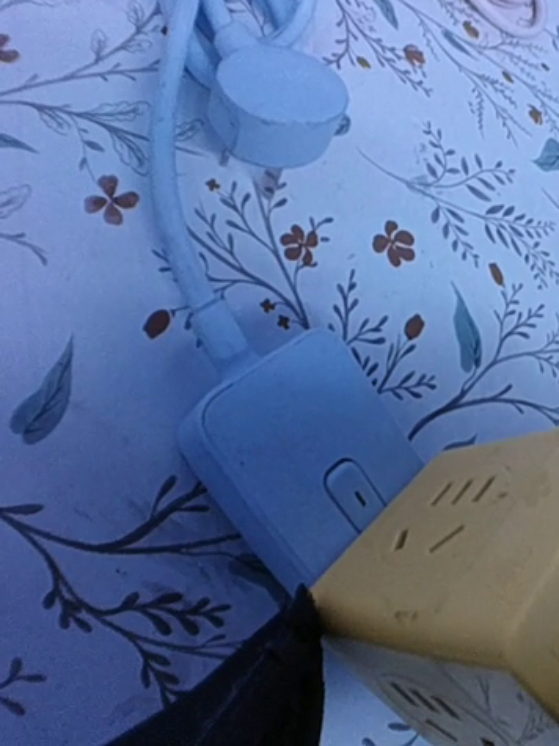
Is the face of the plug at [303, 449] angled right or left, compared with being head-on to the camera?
right
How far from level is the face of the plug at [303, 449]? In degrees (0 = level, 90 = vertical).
3 degrees
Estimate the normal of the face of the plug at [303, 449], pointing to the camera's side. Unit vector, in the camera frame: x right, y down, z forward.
x=0.34, y=-0.22, z=-0.91
